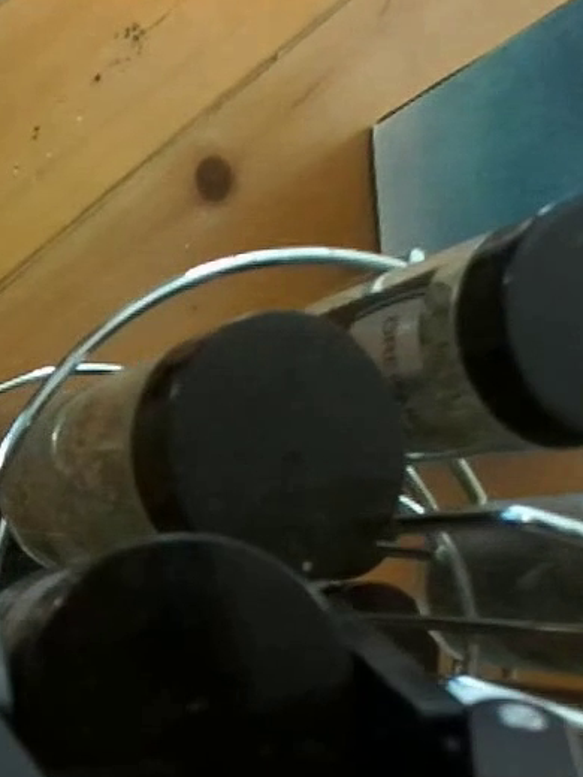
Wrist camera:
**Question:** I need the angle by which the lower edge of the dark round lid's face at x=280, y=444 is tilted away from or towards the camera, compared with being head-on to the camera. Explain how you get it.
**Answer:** Normal (right, down, forward): x=0.47, y=-0.14, z=-0.87
Result: 6° towards

